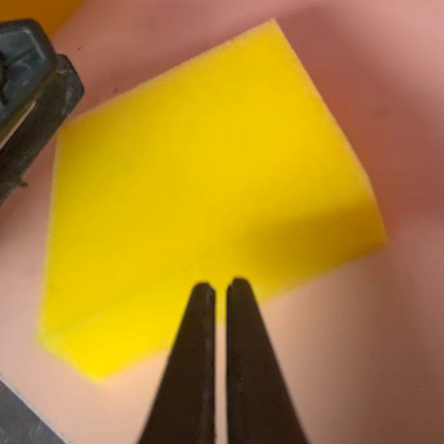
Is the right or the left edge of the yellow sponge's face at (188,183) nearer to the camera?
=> right
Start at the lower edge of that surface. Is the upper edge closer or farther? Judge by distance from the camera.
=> farther
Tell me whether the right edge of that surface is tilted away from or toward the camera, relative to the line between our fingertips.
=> toward
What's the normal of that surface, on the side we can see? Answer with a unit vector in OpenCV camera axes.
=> [-0.37, -0.50, -0.78]
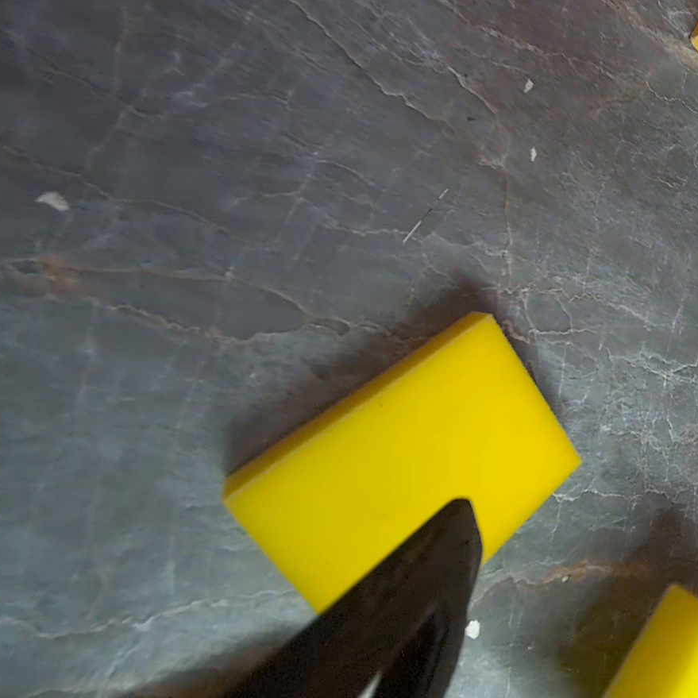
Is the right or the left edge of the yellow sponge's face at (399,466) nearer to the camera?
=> left
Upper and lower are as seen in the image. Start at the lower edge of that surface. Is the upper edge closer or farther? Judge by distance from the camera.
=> closer
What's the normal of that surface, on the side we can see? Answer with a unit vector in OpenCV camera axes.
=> [0.11, 0.08, -0.99]
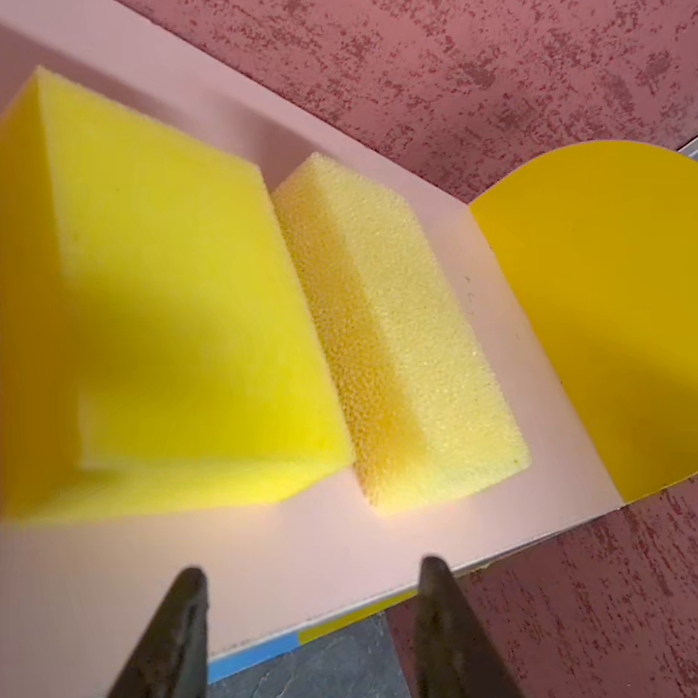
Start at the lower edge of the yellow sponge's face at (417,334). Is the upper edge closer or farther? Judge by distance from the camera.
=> farther
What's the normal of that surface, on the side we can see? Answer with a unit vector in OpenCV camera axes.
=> [0.72, -0.48, -0.49]
